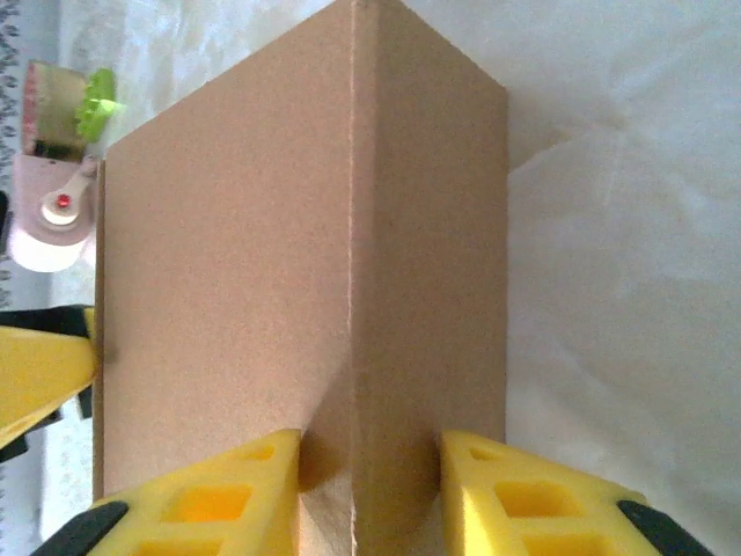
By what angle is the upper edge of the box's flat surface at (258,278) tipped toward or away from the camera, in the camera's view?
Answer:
Away by 3°
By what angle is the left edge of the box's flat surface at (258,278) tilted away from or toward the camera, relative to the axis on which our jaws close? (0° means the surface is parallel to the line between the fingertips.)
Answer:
Away by 44°
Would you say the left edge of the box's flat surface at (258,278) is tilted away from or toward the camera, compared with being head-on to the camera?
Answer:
Away
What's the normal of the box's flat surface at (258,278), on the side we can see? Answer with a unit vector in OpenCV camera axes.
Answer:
x=-0.69, y=-0.03, z=-0.72
